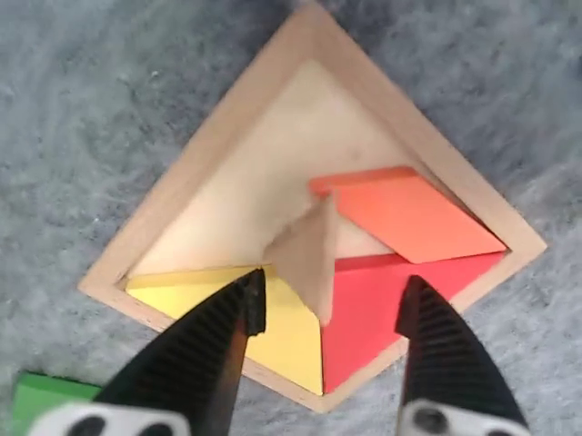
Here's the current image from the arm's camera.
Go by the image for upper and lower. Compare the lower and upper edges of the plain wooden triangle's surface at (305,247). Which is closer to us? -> Lower.
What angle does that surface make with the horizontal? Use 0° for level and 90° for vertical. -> 75°.
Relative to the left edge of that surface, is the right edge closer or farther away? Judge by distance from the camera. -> Closer.
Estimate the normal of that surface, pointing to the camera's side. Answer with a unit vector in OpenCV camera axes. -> x=-0.75, y=-0.34, z=-0.58
